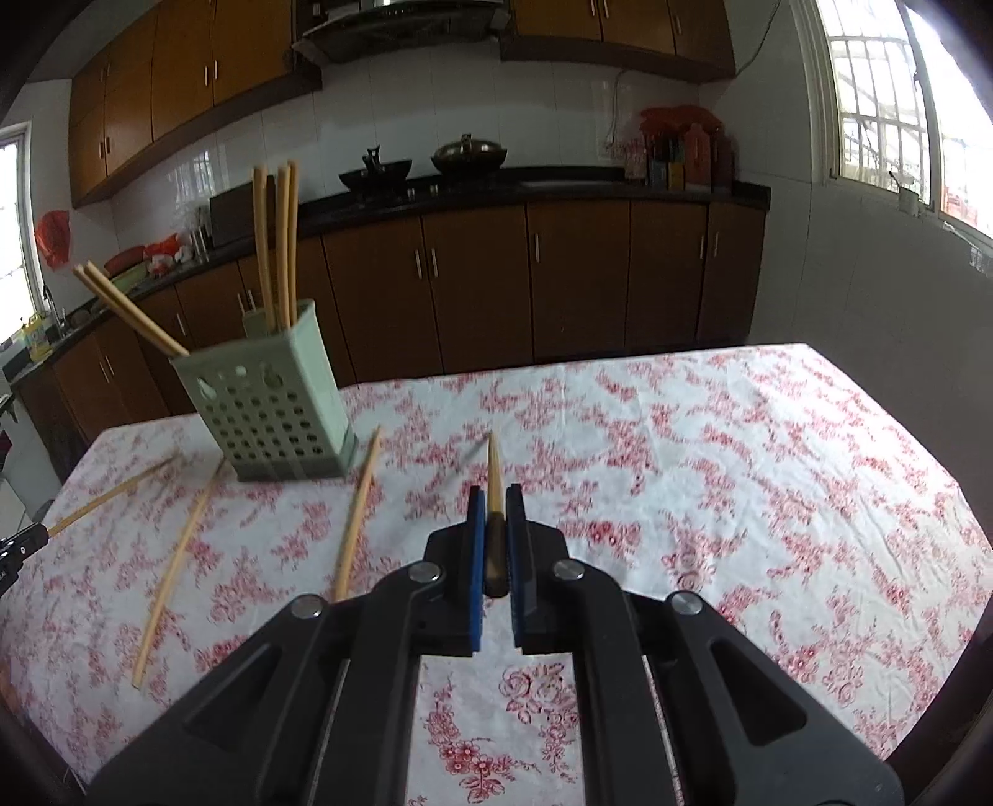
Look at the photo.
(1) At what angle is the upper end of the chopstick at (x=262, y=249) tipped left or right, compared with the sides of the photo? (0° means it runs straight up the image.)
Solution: 5° left
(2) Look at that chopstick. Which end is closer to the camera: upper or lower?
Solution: The upper end
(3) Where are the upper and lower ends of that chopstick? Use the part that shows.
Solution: (x=259, y=165) and (x=272, y=332)
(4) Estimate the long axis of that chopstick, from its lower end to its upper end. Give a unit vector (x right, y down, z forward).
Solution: x=0.32, y=-0.53, z=-0.78
